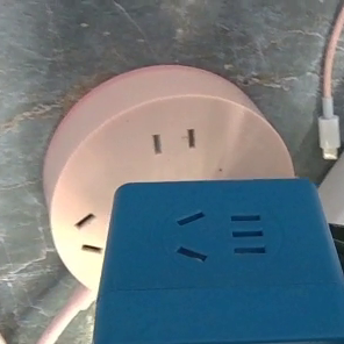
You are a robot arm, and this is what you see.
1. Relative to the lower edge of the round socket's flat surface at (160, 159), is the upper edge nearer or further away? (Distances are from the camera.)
Nearer.
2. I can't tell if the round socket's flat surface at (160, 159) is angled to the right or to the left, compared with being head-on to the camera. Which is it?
To the right.
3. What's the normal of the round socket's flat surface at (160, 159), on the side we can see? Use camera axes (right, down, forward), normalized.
[0.24, 0.48, -0.84]
